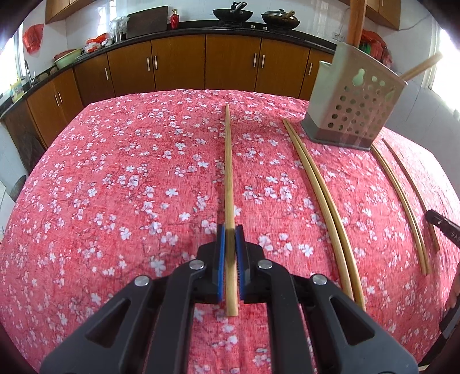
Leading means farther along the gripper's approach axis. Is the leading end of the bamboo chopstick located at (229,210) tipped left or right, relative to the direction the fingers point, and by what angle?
1° left.

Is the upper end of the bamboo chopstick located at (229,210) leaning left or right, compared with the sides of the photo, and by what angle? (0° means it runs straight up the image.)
1° left.

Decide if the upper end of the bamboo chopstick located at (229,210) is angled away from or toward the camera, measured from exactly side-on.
Away from the camera.

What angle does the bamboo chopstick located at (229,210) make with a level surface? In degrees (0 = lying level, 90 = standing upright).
1°.

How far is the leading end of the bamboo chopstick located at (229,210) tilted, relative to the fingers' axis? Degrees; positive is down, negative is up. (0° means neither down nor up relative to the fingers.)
-35

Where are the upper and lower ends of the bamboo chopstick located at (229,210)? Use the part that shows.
(227,103) and (231,316)

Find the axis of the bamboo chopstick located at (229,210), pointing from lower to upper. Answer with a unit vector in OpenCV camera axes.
x=-0.02, y=-0.77, z=0.64

